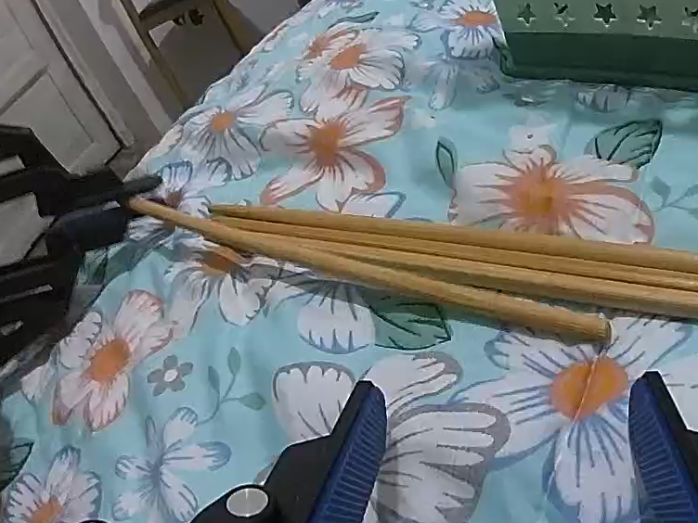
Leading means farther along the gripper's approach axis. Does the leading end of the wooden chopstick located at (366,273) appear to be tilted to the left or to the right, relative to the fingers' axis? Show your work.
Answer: Ends: left (126,205); right (610,334)
Axis, right to left (right, down, forward): x=-0.75, y=-0.19, z=0.64
Fingers: x=0.25, y=-0.27, z=0.93
Result: Left.
